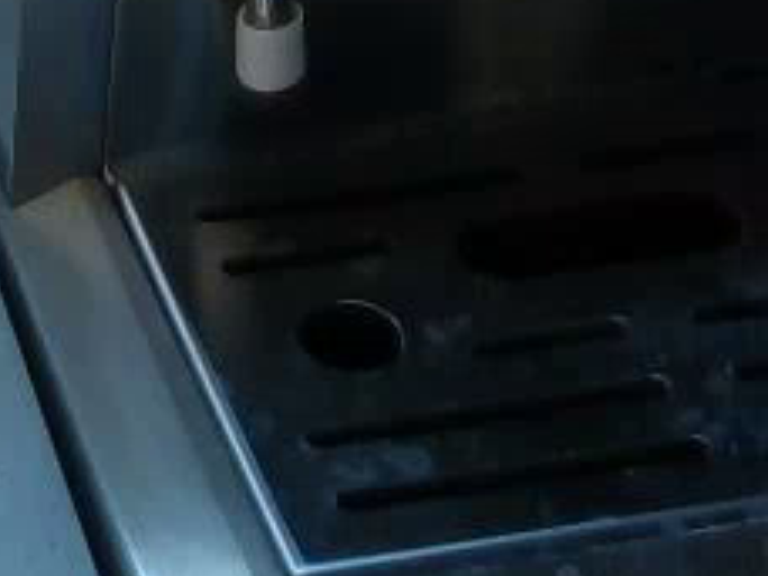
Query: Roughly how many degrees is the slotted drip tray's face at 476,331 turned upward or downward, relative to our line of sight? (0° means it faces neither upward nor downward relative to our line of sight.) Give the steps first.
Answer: Normal (right, down, forward): [0.18, -0.74, -0.65]
Result: 48 deg upward
